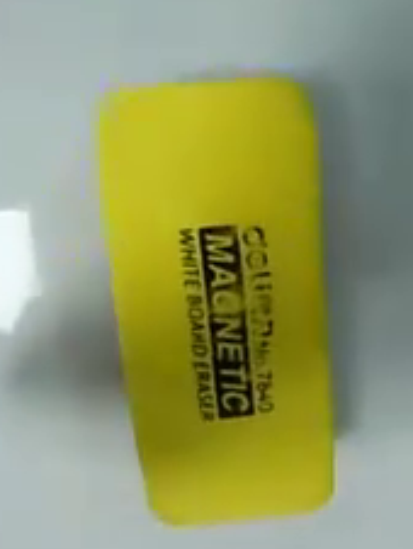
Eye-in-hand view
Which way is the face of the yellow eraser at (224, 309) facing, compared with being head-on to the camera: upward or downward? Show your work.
Normal (right, down, forward): (0.02, 0.18, -0.98)
Result: downward
